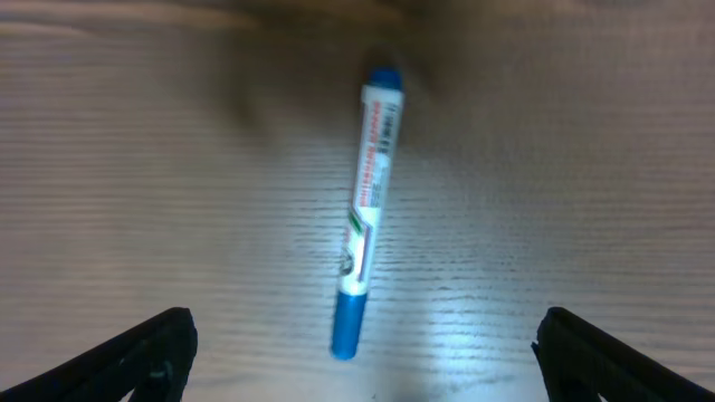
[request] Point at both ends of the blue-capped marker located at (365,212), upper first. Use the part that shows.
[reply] (388,68) and (341,359)
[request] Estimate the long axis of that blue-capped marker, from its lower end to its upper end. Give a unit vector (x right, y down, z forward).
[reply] [0.14, -0.94, -0.31]
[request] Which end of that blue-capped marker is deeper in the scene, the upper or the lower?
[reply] lower
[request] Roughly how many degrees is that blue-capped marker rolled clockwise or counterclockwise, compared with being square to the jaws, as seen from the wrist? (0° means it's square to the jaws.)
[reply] CW by 8 degrees
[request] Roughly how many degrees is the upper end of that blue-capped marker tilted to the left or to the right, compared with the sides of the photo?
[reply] right by 9 degrees
